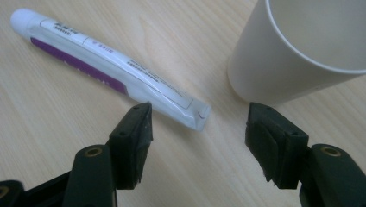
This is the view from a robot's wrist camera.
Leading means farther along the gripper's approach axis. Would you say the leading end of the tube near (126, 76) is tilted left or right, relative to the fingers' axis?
left
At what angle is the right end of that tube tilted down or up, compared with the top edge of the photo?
down by 29 degrees
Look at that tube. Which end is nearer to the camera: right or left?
the right end
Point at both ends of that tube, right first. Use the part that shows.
(207, 120) and (12, 14)
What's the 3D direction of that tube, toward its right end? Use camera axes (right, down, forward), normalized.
(0.87, 0.47, -0.15)
